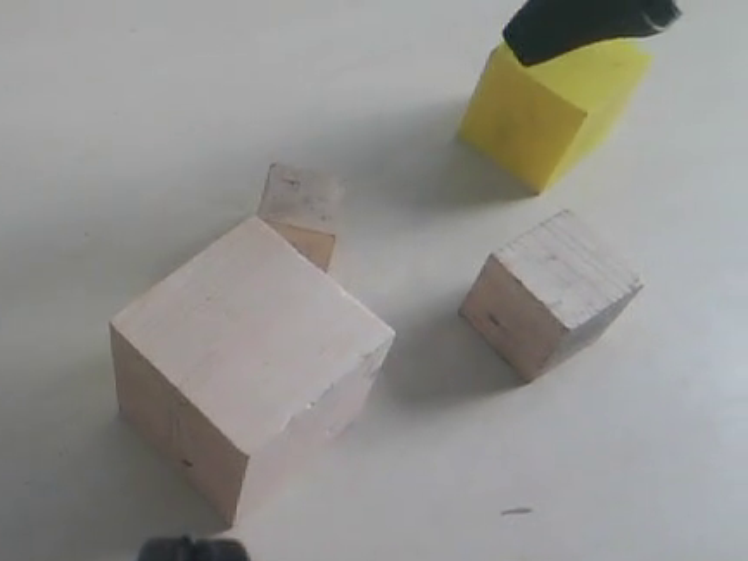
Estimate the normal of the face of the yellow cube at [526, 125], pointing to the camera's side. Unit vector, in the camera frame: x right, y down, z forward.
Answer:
x=-0.66, y=0.53, z=-0.54
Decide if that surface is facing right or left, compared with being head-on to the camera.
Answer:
left
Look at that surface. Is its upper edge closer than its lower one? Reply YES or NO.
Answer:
YES
